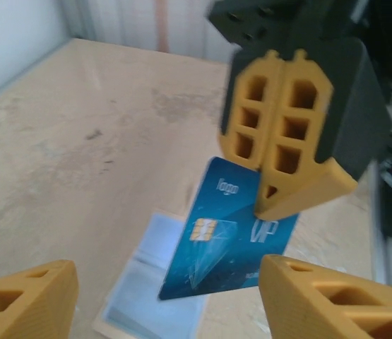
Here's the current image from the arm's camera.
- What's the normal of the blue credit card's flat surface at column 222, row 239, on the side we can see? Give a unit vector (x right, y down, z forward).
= [0.68, 0.26, -0.69]
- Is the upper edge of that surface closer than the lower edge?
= Yes.
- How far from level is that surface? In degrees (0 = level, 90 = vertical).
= 67°.
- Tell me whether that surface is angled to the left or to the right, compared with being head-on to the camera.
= Right.
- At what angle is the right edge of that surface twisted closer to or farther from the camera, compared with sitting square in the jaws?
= 37° farther.
